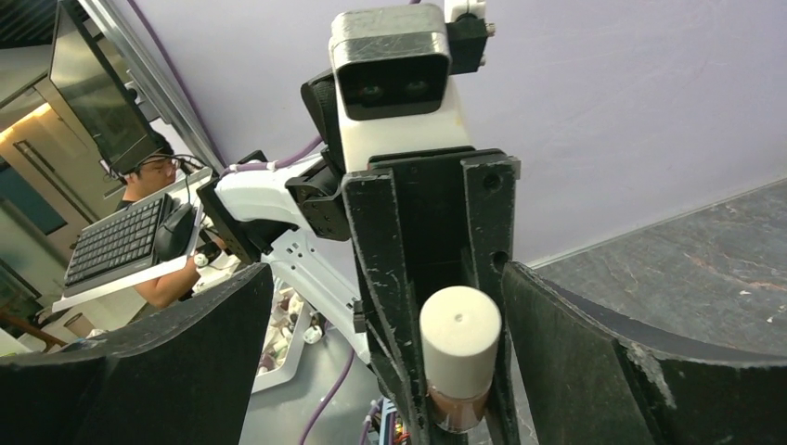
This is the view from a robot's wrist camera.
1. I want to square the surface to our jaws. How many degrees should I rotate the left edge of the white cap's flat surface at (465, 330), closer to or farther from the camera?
Turn it 8 degrees closer to the camera.
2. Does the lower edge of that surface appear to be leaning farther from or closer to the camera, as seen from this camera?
Closer to the camera.
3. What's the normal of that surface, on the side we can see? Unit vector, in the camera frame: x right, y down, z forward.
x=-0.14, y=-0.65, z=-0.75
